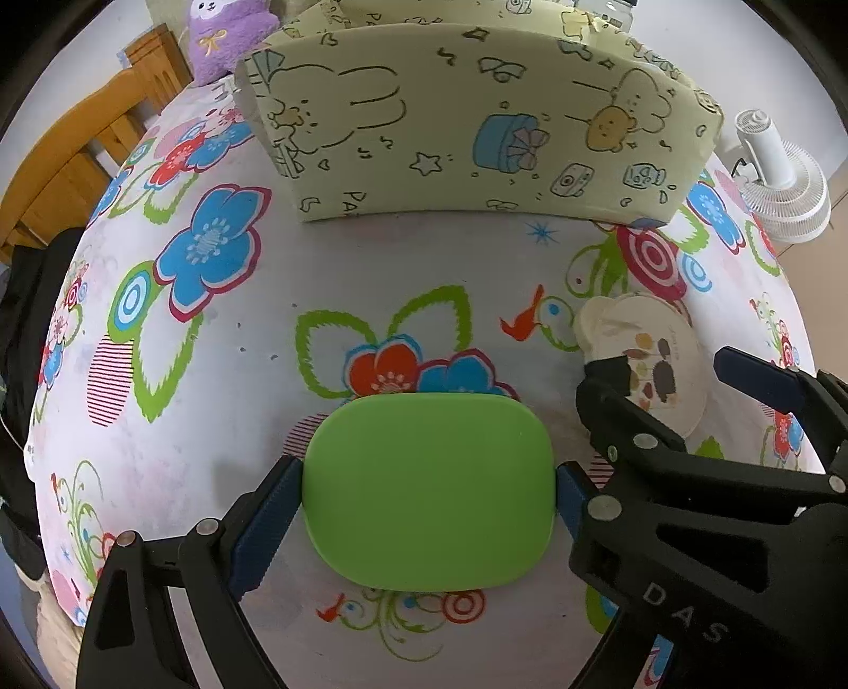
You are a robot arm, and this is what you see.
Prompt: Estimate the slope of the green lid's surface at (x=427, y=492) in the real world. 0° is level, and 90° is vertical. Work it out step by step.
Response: Normal (right, down, forward): [-0.01, -0.31, -0.95]
Up: [0.00, -0.34, -0.94]
Result: 2°.

